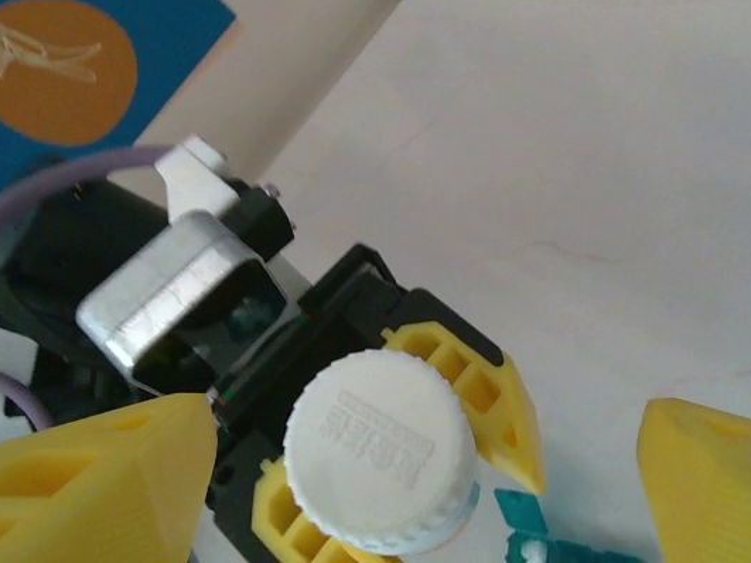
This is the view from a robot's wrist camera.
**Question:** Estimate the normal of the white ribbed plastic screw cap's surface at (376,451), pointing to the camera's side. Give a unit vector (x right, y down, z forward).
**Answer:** x=-0.19, y=-0.36, z=-0.91

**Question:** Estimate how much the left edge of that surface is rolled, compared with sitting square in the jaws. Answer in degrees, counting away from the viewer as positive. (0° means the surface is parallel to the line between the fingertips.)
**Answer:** 7

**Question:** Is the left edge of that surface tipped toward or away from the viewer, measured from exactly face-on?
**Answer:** away

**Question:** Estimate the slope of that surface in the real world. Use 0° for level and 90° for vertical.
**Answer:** 23 degrees

